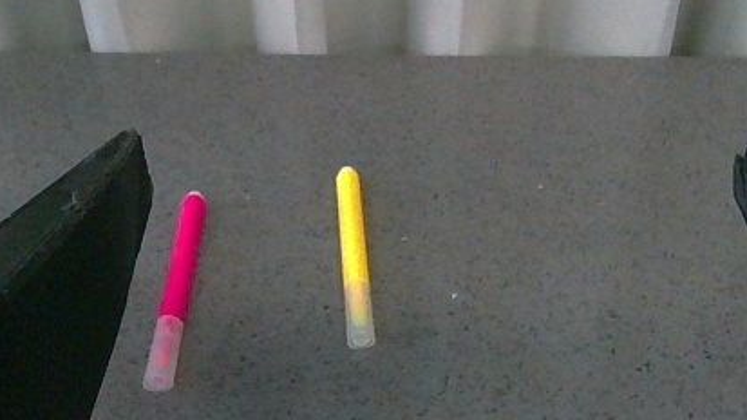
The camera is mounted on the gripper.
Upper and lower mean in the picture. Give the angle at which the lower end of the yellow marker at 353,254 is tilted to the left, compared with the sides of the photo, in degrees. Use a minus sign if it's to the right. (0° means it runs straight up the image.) -5
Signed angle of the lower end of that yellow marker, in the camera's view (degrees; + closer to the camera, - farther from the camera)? 37
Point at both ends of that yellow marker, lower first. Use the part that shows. 362,347 and 346,167
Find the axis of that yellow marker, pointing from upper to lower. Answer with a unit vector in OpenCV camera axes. (0.10, 0.76, -0.64)
